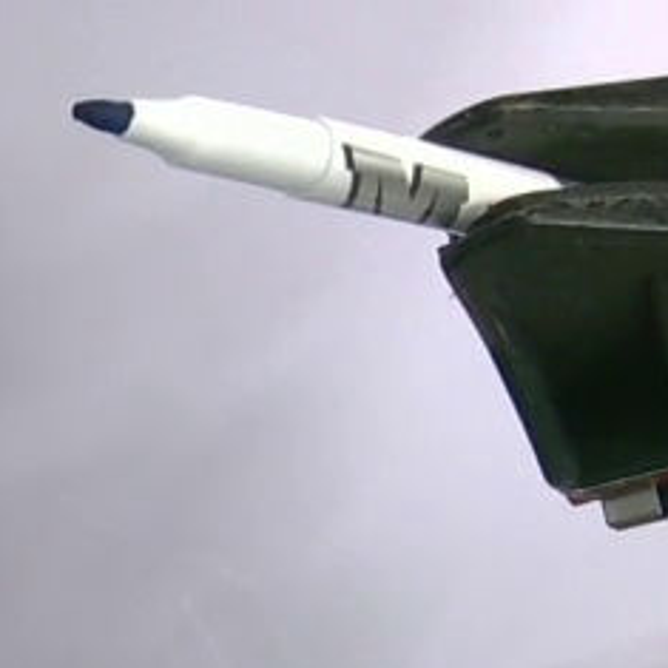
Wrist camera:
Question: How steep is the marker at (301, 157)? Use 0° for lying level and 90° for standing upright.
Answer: 34 degrees

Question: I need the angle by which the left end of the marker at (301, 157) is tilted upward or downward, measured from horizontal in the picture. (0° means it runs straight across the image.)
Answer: 12 degrees up

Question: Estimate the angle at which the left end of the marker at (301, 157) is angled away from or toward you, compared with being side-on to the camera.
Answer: 42 degrees toward

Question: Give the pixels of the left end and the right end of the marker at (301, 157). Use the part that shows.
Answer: (72, 110) and (550, 209)

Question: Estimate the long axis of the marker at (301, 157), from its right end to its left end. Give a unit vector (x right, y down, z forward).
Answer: [-0.71, -0.13, -0.69]

